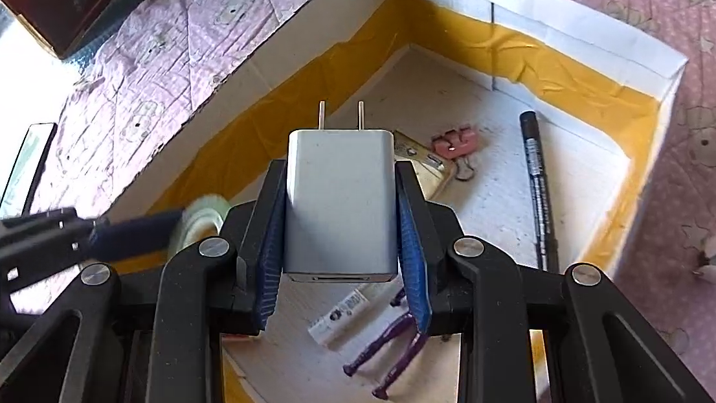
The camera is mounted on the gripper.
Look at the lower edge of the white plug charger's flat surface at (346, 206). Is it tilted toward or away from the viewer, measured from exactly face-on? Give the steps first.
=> Normal (right, down, forward): (-0.04, -0.23, -0.97)
Result: Toward
